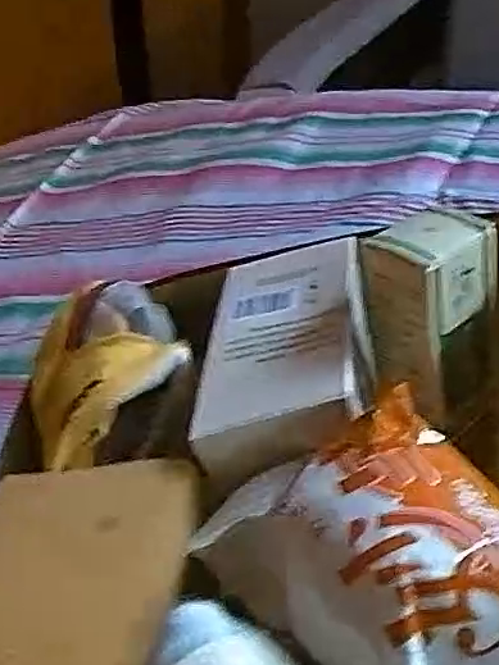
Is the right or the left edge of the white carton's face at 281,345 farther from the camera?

left

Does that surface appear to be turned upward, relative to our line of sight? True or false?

true

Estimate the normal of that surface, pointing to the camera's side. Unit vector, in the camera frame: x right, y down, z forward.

[-0.29, -0.82, -0.50]

